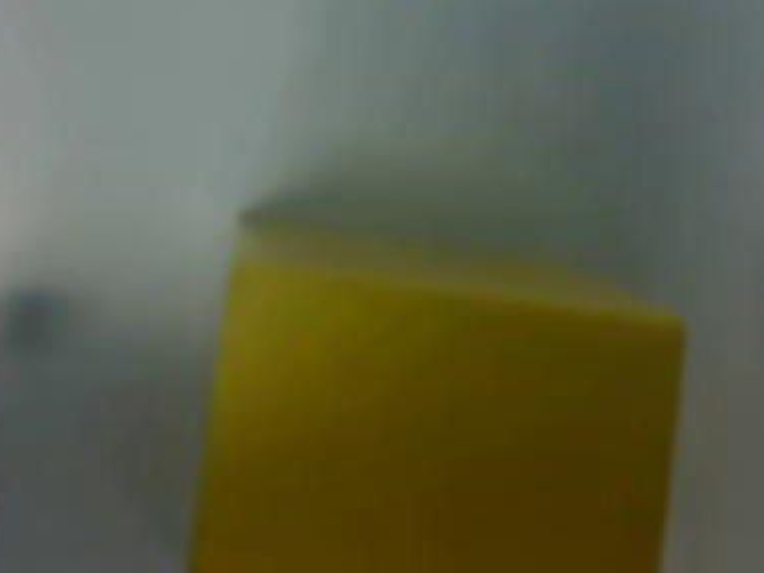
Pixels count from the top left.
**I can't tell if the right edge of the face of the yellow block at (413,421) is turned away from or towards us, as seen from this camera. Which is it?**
away from us

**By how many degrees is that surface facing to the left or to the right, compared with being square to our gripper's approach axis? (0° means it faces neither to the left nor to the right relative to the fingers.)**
to the right by 4°

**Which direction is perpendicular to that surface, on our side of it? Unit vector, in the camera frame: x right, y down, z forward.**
(0.13, 0.06, -0.99)

